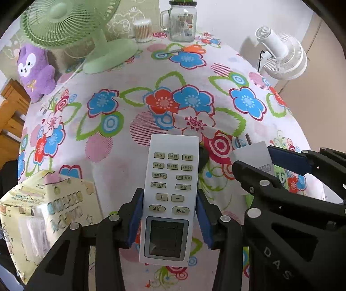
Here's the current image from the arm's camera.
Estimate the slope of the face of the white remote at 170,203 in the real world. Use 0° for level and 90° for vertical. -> 3°.
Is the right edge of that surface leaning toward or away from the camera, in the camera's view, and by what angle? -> Toward by 3°.
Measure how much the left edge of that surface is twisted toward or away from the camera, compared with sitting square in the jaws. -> Away by 5°.
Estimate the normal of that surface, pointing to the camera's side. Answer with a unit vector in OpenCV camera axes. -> [-0.03, -0.33, -0.94]
